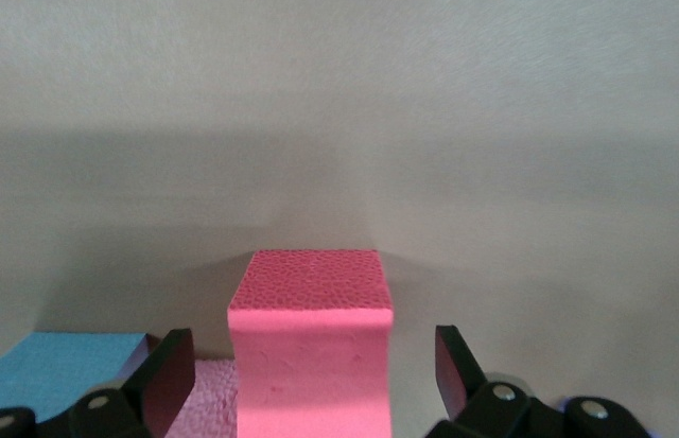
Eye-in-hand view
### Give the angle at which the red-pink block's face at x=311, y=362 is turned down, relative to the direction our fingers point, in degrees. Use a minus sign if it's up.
1

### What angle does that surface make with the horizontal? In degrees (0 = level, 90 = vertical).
5°

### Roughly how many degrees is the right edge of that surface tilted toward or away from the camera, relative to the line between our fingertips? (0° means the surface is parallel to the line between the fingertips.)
Toward the camera by 1°

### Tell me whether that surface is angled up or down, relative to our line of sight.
Down

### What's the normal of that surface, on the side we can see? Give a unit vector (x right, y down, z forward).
(-0.01, 0.22, -0.98)

